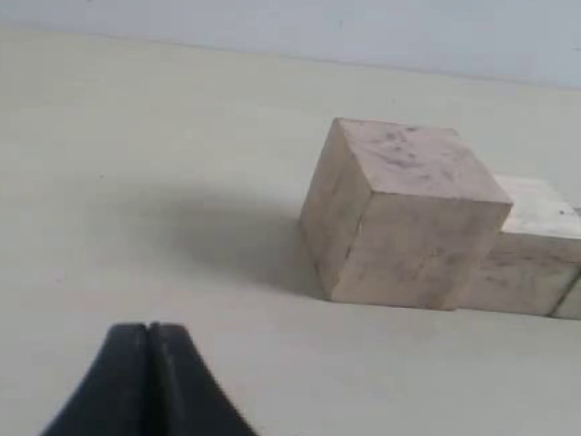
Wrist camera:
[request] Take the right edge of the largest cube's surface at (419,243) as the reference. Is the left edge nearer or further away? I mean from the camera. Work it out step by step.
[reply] Normal (right, down, forward): (0.14, 0.62, -0.77)
Result: nearer
